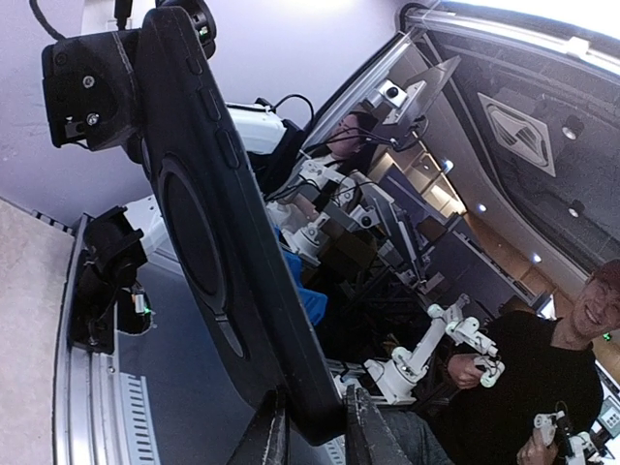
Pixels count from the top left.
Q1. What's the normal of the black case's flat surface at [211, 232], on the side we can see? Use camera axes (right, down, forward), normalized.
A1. (-0.76, 0.28, -0.59)

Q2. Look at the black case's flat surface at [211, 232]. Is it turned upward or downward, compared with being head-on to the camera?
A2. Down.

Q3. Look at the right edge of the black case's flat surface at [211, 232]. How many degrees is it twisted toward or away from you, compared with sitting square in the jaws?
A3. Toward by 49°.

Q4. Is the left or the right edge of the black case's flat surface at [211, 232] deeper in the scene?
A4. Left.

